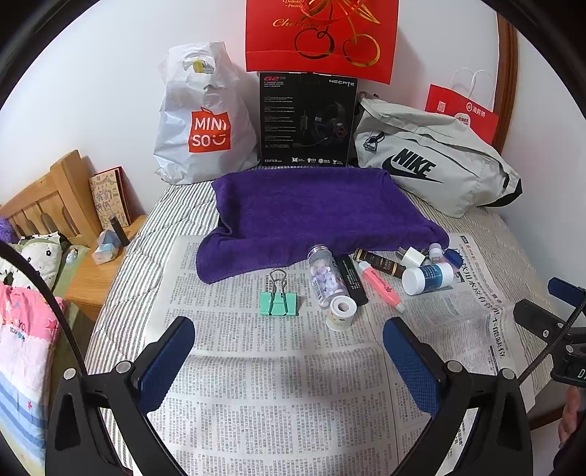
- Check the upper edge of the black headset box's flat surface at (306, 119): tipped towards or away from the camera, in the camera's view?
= towards the camera
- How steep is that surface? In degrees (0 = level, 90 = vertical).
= 89°
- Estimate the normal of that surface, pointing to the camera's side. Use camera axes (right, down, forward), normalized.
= (0.04, 0.69, -0.73)
